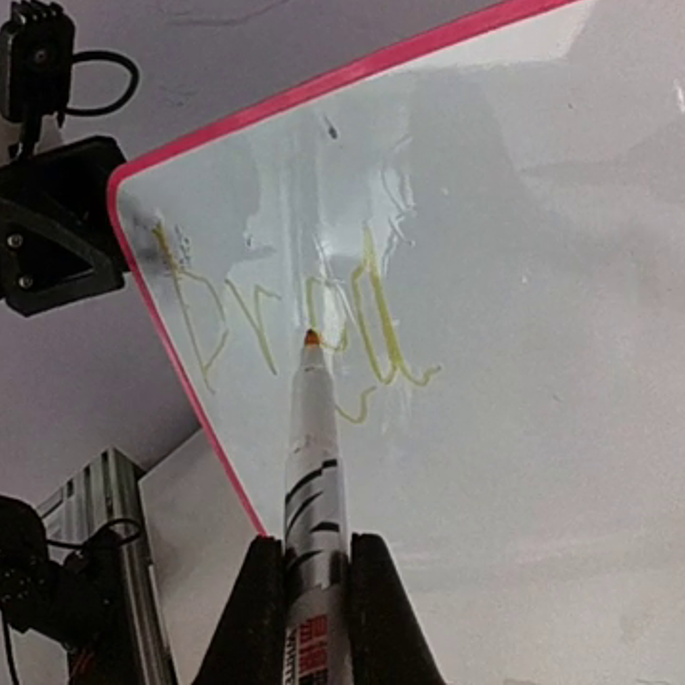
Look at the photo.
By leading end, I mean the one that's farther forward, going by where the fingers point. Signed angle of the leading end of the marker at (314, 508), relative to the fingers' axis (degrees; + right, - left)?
0
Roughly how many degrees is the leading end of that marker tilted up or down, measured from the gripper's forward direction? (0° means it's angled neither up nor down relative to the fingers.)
2 degrees down
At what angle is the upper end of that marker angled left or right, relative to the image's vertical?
0 degrees
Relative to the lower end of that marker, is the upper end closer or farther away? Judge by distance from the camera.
Farther away
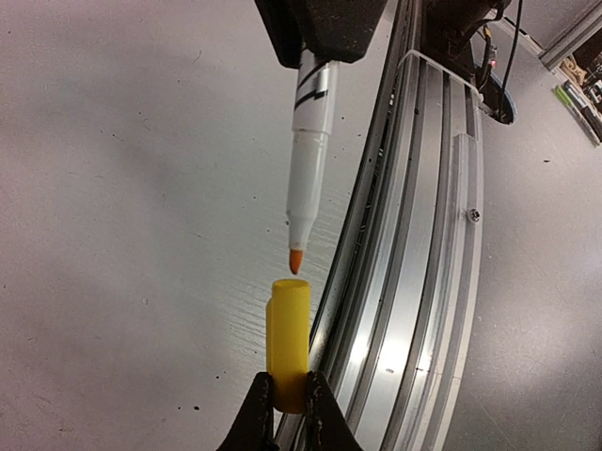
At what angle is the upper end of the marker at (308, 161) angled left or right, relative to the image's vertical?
6 degrees right
